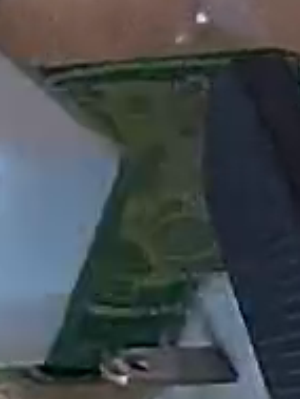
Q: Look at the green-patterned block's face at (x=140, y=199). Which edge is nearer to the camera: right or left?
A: Left.
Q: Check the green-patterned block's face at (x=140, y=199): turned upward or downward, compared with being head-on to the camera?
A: Up.
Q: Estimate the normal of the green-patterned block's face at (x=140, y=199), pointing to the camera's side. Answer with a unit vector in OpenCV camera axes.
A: [0.32, -0.44, -0.84]
